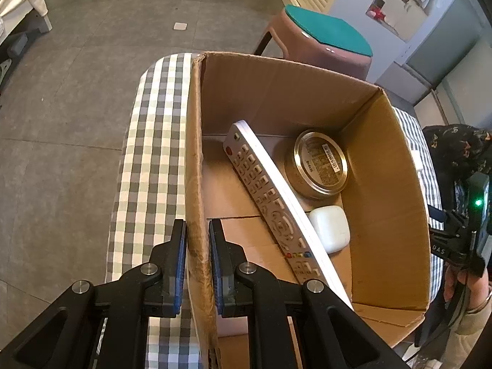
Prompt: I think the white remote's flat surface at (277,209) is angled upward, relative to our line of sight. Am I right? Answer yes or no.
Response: No

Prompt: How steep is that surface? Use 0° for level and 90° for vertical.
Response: 82 degrees

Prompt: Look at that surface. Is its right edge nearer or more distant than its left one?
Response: Nearer

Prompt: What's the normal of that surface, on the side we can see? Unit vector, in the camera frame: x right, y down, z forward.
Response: [-0.76, 0.38, -0.52]

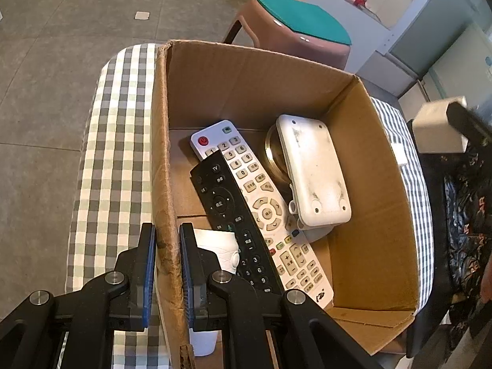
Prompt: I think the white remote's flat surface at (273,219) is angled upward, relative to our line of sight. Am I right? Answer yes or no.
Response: Yes

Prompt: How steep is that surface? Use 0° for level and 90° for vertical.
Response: 1 degree

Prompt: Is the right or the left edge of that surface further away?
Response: The right edge

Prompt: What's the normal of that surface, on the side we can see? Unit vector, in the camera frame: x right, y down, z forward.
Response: [0.39, -0.33, -0.86]

